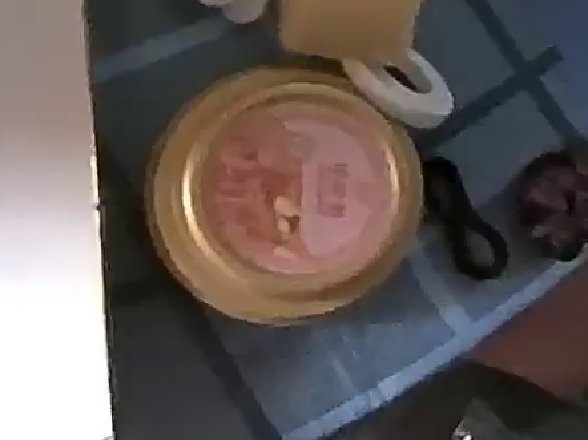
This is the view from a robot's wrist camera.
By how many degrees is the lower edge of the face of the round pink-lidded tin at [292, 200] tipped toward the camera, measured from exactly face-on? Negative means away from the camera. 5
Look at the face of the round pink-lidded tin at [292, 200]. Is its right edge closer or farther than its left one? Farther
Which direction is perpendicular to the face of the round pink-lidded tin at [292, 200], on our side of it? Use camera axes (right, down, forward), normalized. (0.21, -0.07, -0.98)
